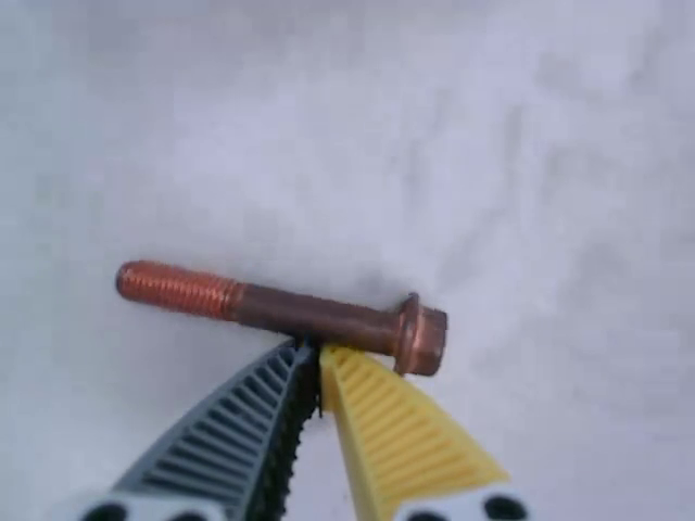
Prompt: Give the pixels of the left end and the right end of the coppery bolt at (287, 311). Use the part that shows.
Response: (115, 278) and (446, 343)

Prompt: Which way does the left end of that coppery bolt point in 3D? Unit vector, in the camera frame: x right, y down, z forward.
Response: (-0.98, -0.17, 0.13)

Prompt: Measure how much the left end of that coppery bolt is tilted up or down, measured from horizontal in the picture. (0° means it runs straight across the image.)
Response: 11 degrees up.

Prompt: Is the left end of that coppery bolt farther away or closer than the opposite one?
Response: Farther away.

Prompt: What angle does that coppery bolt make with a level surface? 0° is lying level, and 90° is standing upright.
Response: 7 degrees.

